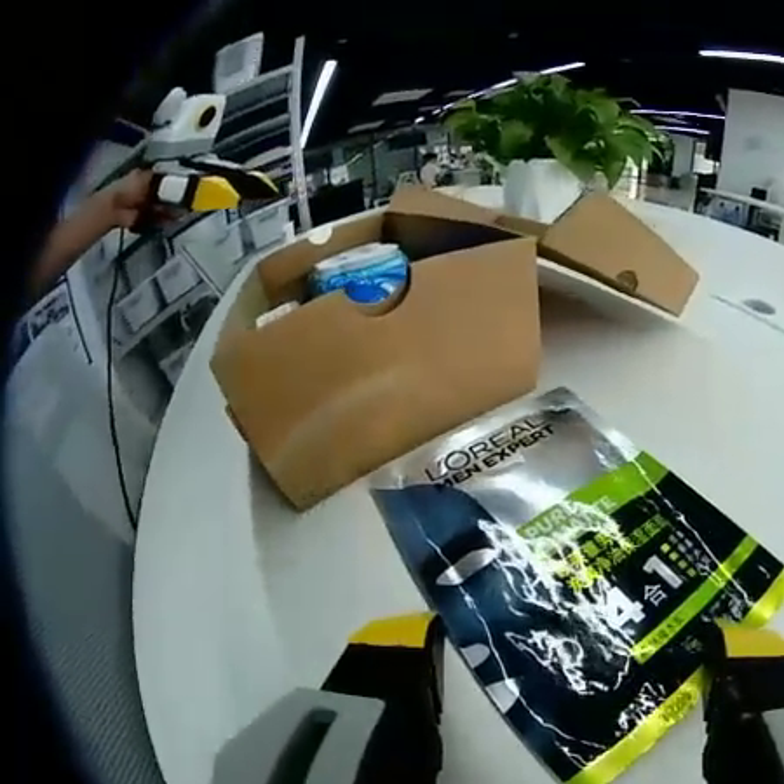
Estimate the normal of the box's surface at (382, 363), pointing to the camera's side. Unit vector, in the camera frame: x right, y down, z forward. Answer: (0.30, 0.45, -0.84)
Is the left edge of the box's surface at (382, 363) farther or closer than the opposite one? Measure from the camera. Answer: closer
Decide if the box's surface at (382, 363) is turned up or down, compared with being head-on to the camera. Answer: down
